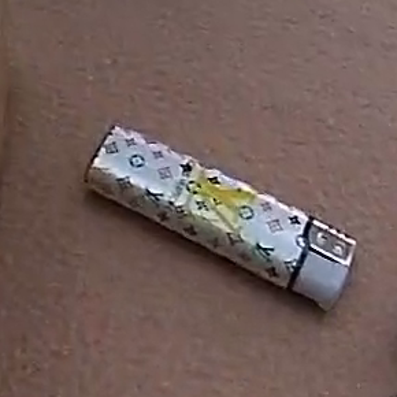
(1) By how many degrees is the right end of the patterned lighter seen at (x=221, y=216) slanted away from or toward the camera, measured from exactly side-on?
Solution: Toward by 5°.
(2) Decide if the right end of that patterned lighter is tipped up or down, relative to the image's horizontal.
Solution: Down.
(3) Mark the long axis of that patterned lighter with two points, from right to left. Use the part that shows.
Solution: (x=346, y=280) and (x=93, y=155)
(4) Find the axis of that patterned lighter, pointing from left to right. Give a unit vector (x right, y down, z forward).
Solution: (0.91, 0.40, -0.13)
